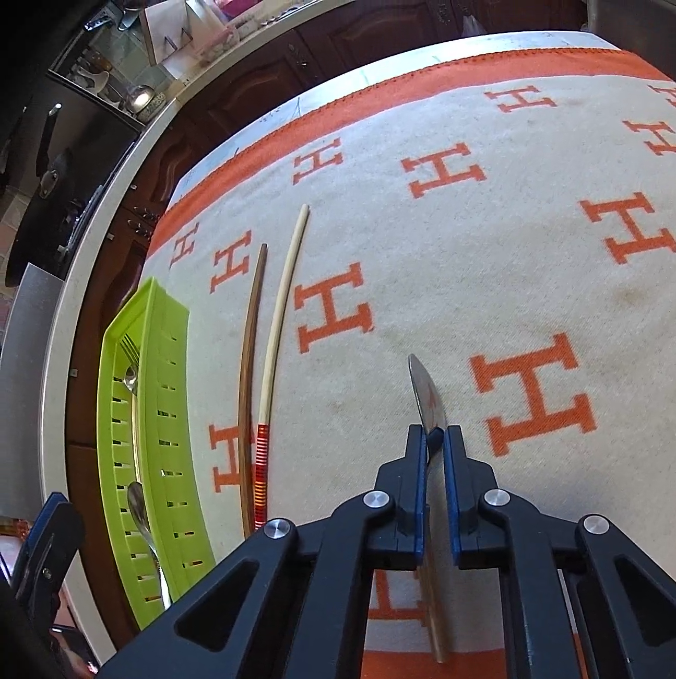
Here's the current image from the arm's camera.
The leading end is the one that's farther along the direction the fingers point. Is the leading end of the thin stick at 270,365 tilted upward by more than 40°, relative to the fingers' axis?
Yes.
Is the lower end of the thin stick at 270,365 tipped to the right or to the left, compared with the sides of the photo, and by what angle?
To the left by 8°.
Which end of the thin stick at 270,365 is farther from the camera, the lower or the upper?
The upper end.
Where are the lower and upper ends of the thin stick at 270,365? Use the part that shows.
261,529 and 306,204
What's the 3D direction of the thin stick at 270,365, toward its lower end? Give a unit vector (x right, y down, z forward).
x=-0.11, y=0.95, z=-0.29
